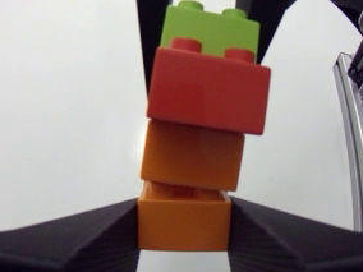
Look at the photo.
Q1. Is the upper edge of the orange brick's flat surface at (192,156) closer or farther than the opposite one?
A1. closer

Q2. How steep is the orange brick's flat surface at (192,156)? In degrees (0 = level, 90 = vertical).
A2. 42°

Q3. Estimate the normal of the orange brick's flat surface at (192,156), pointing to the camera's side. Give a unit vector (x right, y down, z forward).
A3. [0.04, 0.14, -0.99]

